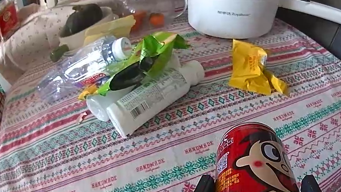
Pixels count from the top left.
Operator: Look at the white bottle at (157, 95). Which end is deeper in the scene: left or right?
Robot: the right end
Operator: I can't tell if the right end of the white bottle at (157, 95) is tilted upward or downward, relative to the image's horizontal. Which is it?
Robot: upward
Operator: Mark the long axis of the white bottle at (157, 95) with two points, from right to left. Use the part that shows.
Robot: (202, 66) and (114, 126)
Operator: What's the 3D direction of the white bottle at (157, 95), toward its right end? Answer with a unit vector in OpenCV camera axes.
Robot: [0.77, -0.50, 0.40]
